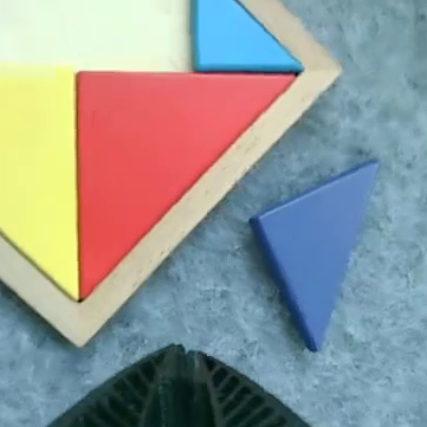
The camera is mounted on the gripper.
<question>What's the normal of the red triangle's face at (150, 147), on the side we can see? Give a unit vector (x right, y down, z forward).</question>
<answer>(0.13, -0.11, -0.99)</answer>
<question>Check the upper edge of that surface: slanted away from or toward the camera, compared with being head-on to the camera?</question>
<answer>Away</answer>
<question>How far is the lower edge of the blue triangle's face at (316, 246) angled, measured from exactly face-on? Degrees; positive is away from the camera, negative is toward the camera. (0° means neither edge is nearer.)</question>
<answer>-2</answer>
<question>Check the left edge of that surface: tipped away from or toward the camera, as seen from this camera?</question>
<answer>Toward</answer>
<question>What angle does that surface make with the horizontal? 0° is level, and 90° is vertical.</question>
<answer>3 degrees</answer>
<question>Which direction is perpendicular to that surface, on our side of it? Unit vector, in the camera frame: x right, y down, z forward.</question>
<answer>(0.17, -0.10, -0.98)</answer>
